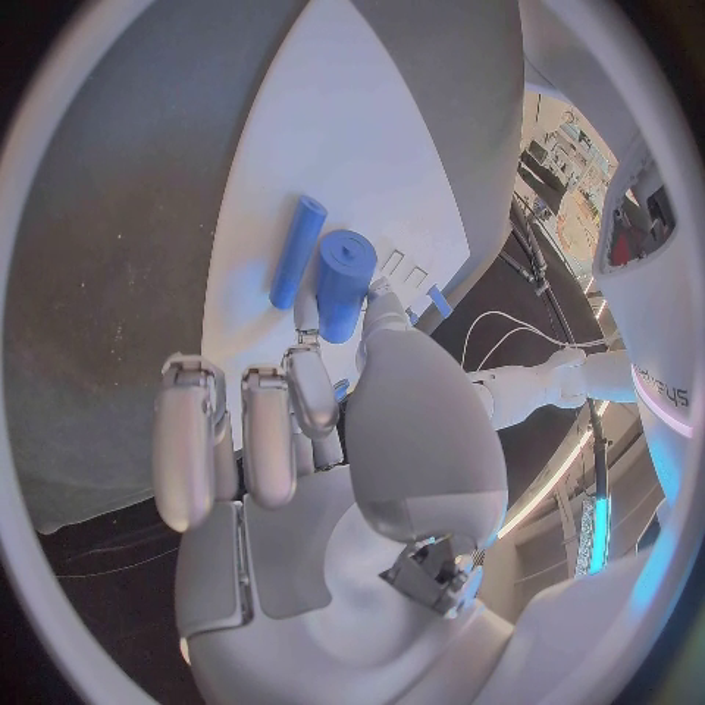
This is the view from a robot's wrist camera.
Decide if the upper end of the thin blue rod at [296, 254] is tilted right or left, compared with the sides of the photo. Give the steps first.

Ends: upper [316, 201]; lower [278, 308]
Result: right

